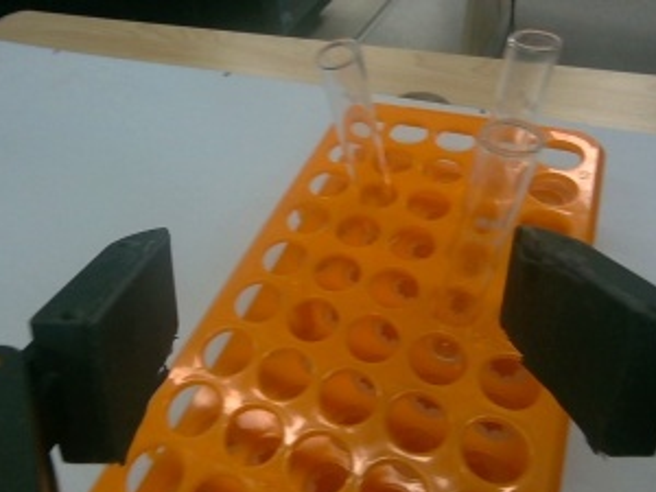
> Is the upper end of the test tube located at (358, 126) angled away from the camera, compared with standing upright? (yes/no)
no
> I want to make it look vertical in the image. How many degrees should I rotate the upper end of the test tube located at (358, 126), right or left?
turn it right by 15°
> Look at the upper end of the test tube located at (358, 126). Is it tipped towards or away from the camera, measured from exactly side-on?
towards the camera
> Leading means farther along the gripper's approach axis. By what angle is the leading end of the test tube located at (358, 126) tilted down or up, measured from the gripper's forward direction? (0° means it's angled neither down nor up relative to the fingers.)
down by 42°
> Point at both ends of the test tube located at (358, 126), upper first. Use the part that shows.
(335, 40) and (379, 206)
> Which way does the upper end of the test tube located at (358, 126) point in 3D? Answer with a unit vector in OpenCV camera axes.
x=-0.23, y=-0.43, z=-0.88
